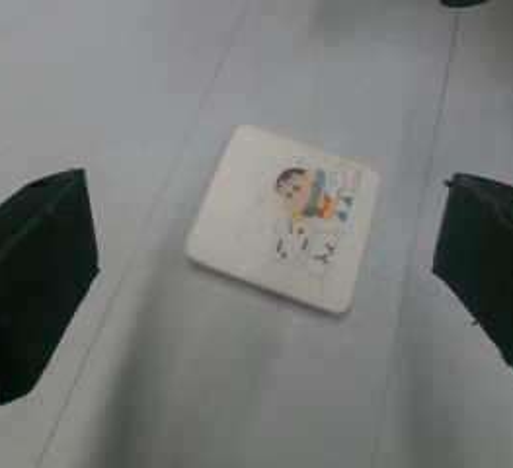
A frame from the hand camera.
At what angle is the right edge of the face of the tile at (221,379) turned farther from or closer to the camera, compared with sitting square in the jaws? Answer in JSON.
{"direction": "farther", "degrees": 6}
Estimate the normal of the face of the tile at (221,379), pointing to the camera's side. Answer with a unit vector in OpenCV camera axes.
(0.14, -0.36, -0.92)
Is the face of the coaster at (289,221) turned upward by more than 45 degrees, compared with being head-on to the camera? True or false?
false
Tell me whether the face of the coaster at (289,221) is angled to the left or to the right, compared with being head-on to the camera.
right
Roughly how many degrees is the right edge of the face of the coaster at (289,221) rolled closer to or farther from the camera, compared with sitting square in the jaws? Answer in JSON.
{"direction": "farther", "degrees": 4}
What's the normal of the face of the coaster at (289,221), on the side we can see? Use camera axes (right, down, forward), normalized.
(0.11, -0.37, -0.92)
